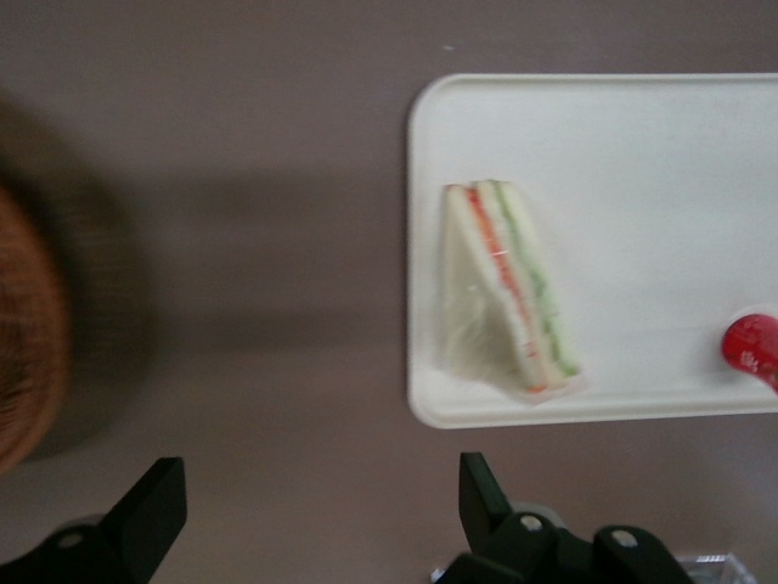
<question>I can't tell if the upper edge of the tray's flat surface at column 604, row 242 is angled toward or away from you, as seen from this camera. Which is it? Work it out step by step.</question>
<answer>Normal (right, down, forward): [0.06, 0.30, -0.95]
Result: Toward me.</answer>
